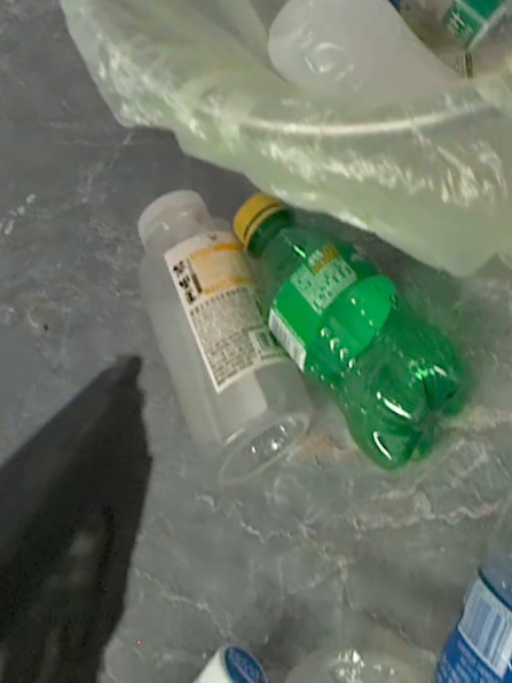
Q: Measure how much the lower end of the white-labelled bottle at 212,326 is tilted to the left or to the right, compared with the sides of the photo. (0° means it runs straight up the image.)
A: Right by 21 degrees
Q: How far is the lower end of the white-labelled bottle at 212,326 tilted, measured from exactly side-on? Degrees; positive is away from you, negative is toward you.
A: -26
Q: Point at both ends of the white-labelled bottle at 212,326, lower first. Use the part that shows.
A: 267,465 and 162,196
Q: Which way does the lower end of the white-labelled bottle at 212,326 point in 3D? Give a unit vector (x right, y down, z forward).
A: x=0.42, y=0.81, z=-0.40
